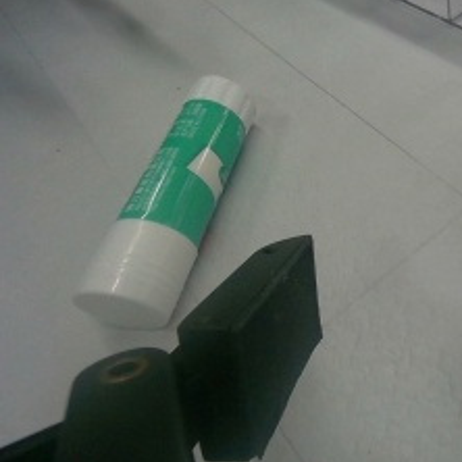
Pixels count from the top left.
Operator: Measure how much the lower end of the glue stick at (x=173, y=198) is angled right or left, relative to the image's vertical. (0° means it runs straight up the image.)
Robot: 27 degrees left
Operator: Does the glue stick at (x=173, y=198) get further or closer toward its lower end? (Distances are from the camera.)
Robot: Closer
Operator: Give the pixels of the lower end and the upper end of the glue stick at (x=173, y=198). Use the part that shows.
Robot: (x=108, y=324) and (x=233, y=83)
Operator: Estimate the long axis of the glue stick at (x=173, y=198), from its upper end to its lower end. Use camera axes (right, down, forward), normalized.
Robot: x=-0.31, y=0.82, z=-0.48
